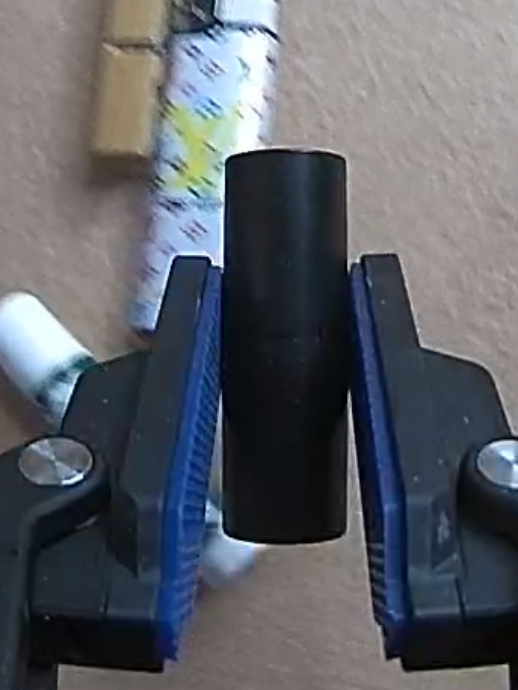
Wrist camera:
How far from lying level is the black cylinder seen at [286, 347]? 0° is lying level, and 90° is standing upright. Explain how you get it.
Ends: upper [295, 150]; lower [277, 543]
Axis, lower to upper (right, down, forward): [0.04, -0.99, -0.15]
Up: [-0.12, -0.13, -0.98]
Result: 16°.
